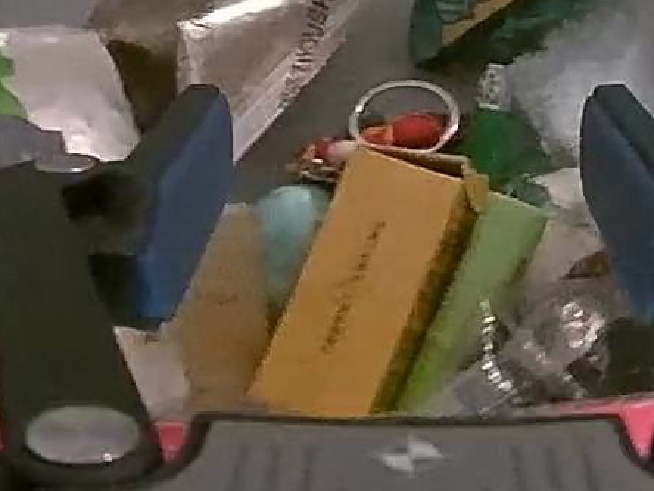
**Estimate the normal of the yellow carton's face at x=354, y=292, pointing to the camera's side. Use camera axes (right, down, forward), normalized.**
x=-0.33, y=-0.20, z=-0.92

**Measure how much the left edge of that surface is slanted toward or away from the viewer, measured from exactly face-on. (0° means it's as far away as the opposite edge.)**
Away from the viewer by 18°.

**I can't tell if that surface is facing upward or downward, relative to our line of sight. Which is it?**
Upward.

